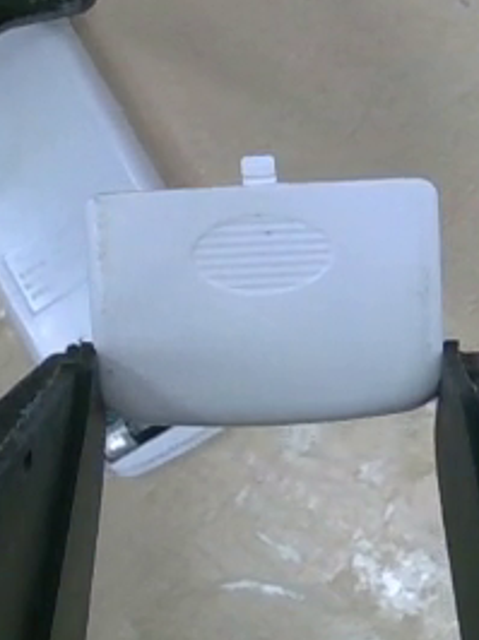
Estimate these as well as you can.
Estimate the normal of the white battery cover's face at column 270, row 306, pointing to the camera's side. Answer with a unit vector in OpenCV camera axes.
[-0.09, 0.20, -0.97]

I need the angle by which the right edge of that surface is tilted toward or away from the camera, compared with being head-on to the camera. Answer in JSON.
{"direction": "toward", "degrees": 3}

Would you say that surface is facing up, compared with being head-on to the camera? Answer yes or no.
No.

